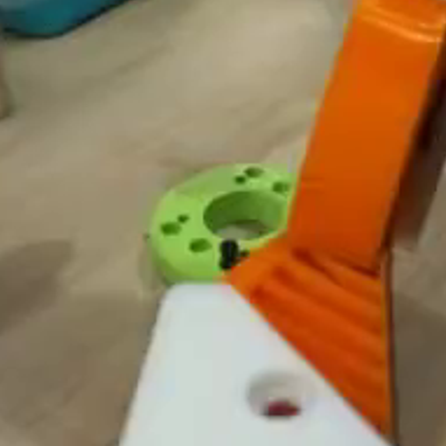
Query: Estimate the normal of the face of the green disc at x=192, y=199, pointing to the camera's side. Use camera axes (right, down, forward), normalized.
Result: x=-0.06, y=-0.76, z=-0.65
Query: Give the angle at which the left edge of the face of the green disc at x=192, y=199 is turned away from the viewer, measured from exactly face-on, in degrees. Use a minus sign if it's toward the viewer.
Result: 7
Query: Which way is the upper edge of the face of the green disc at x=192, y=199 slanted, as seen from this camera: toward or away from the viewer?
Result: Away
